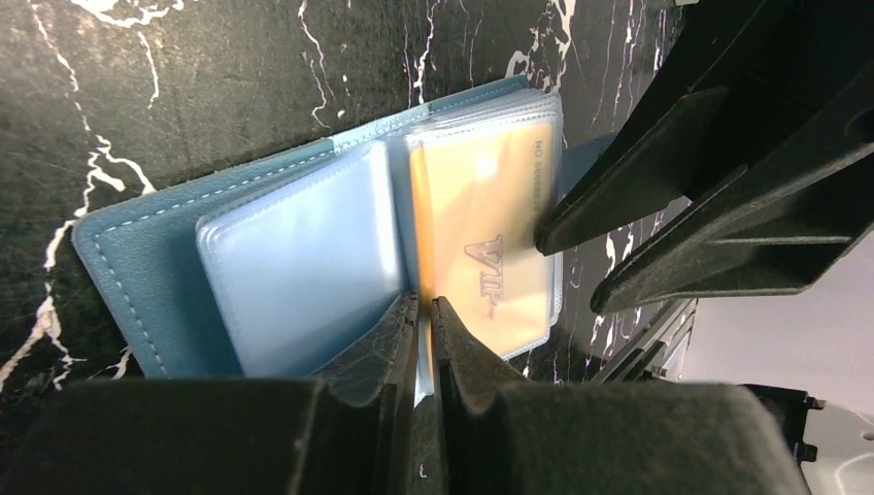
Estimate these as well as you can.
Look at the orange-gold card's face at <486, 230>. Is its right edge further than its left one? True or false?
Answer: true
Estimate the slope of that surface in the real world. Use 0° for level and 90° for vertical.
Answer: 17°
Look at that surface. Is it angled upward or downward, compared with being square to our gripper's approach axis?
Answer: upward
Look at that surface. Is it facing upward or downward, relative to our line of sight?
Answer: downward
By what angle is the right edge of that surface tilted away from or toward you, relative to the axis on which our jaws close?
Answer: away from me by 33°
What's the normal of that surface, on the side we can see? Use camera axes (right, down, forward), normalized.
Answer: [0.56, 0.30, -0.77]
